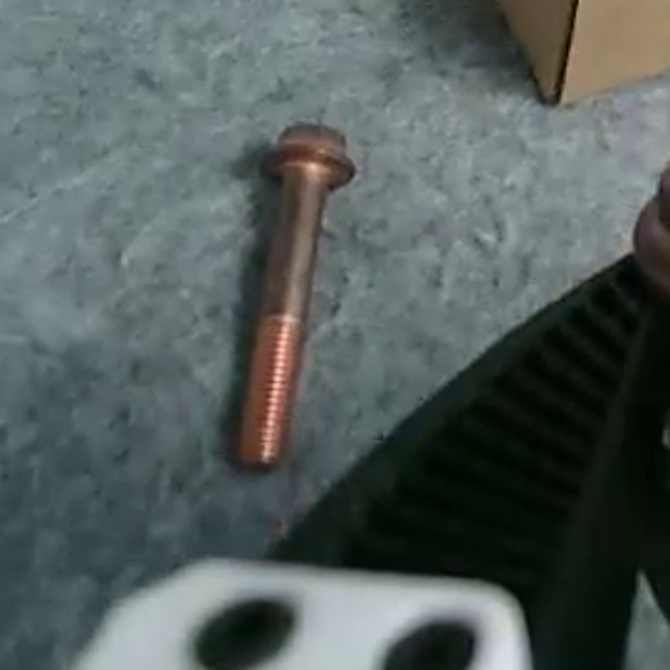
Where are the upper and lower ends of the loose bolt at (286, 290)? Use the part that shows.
(315, 124) and (255, 468)
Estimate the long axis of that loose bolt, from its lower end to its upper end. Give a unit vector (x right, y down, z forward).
x=0.10, y=-0.95, z=0.28
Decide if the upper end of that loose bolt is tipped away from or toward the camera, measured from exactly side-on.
away
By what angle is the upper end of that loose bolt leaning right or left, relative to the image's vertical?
right by 10°
